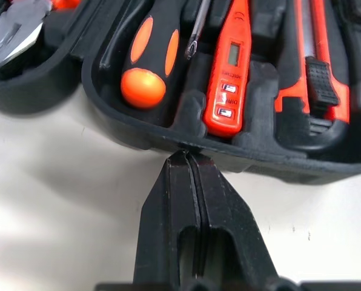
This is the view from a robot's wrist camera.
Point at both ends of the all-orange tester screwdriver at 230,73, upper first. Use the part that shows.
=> 240,0 and 220,137
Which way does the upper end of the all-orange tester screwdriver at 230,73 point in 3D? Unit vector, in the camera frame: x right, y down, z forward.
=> (0.20, -0.89, 0.42)
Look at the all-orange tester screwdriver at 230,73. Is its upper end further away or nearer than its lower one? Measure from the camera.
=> Further away.
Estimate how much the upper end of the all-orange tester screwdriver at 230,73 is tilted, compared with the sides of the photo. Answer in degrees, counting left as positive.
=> -8
